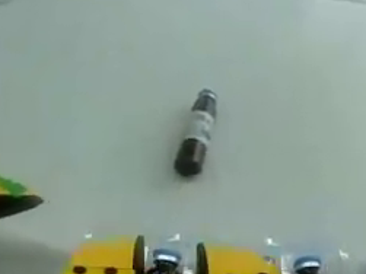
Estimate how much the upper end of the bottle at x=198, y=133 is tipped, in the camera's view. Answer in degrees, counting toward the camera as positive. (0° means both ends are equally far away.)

-39

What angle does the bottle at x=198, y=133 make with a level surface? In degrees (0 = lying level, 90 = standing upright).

0°

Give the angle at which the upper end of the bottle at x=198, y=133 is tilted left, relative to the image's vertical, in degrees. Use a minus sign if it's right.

-15

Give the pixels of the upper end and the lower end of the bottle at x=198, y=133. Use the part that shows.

x=210, y=90 and x=186, y=176

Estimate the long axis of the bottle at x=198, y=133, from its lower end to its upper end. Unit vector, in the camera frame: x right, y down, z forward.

[0.24, -0.76, 0.60]

